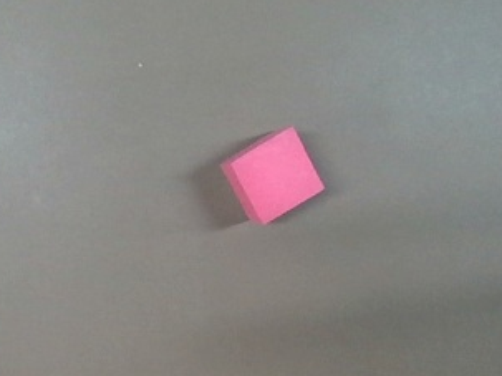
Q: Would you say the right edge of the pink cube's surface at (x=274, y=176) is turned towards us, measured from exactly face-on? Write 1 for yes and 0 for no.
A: 0
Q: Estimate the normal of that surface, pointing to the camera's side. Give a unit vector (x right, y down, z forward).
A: [0.17, 0.03, -0.98]
